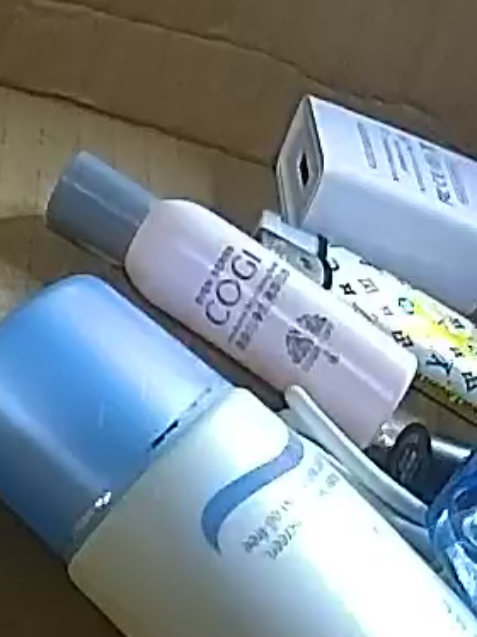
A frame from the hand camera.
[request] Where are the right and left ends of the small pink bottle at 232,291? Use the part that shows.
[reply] 401,406 and 55,187
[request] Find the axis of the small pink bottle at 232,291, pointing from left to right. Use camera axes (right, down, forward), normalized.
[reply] x=0.85, y=0.51, z=-0.11
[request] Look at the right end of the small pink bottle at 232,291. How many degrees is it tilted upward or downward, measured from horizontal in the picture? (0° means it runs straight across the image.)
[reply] 32° down
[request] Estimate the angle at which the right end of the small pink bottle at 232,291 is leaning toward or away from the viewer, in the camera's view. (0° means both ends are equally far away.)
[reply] 8° toward
